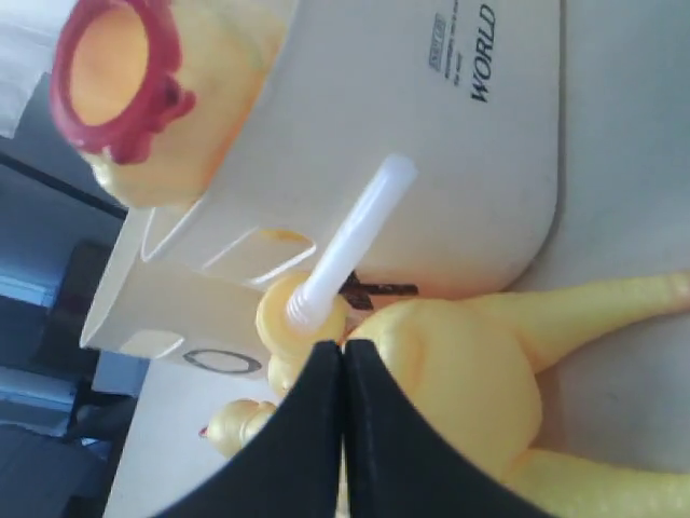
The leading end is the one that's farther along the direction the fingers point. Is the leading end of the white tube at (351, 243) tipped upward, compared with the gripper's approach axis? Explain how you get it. Ends: lower (295, 330); upper (406, 157)
Axis, upper to lower (right, down, forward): [-0.38, 0.59, 0.72]
Fingers: [-0.01, -0.39, 0.92]
Result: No
